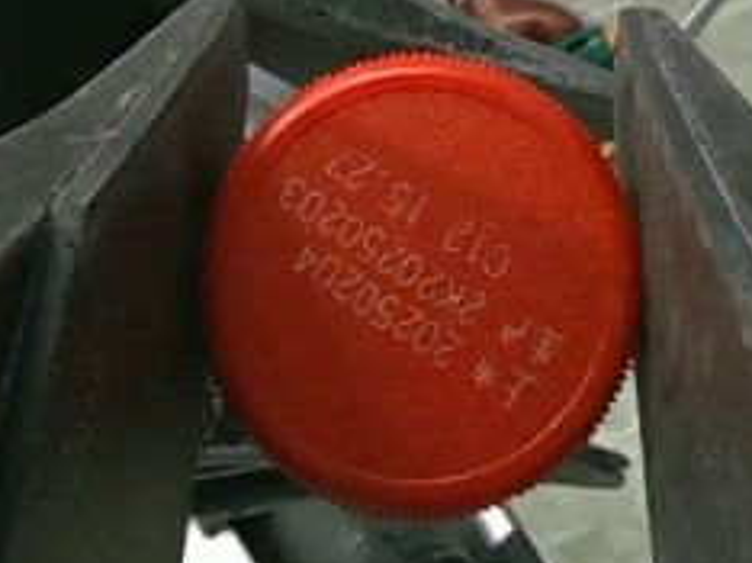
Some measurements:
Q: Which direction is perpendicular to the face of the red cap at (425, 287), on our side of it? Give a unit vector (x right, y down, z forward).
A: [-0.07, 0.10, -0.99]
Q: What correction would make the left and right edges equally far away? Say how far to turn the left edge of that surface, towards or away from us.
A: turn it 2° towards us
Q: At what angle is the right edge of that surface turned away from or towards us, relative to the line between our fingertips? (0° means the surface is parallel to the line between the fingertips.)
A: 1° away from us
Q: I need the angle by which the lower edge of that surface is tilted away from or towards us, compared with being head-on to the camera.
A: 6° away from us
